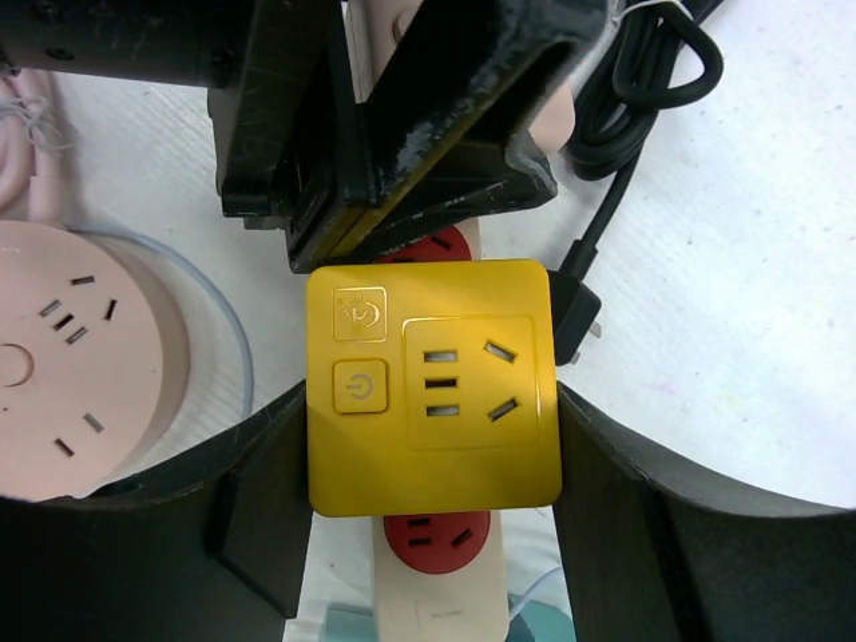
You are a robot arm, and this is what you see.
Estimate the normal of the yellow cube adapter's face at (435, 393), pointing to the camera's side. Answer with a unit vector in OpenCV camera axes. x=0.02, y=-0.06, z=-1.00
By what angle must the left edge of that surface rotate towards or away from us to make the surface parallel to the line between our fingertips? Turn it 2° away from us.
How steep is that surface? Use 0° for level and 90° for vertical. 8°.
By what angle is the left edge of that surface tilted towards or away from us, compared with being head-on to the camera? 2° towards us.
